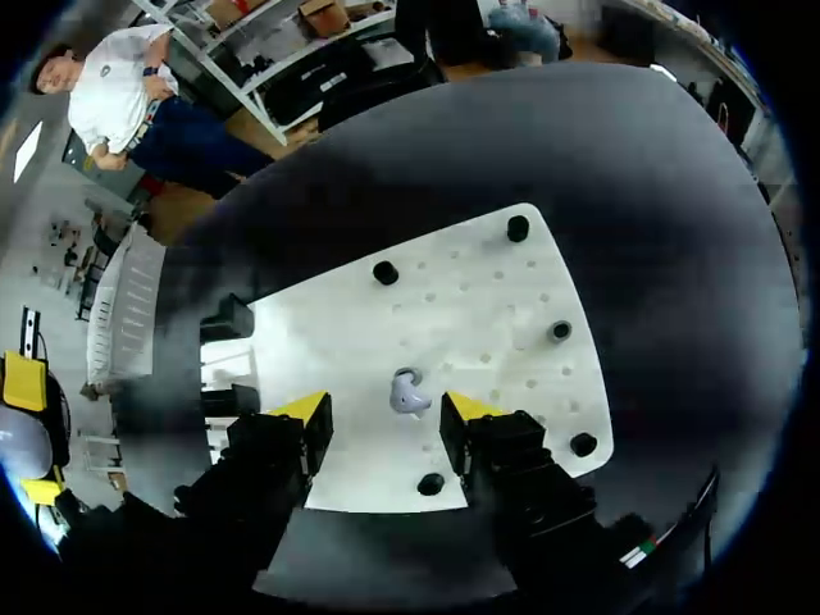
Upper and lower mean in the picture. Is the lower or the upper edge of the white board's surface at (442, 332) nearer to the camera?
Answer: The lower edge
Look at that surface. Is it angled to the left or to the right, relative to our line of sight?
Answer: To the left
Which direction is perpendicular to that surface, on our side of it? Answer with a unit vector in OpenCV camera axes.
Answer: [-0.28, -0.24, -0.93]
